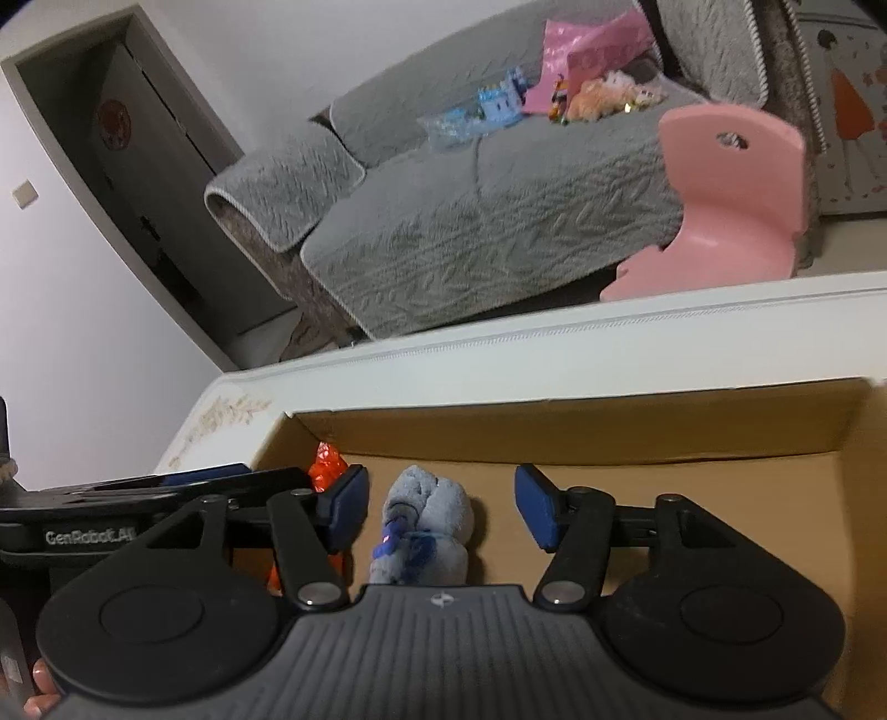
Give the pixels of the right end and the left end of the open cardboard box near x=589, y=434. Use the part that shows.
x=871, y=410 and x=296, y=436
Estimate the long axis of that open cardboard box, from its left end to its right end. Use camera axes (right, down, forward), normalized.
x=0.82, y=-0.11, z=-0.56
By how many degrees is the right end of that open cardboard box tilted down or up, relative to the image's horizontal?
3° up
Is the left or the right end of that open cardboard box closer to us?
Right
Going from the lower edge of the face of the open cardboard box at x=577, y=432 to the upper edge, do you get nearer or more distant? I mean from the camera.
Nearer
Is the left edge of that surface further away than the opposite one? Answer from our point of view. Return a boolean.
True
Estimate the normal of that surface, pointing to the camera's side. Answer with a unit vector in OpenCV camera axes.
x=-0.35, y=0.68, z=-0.64
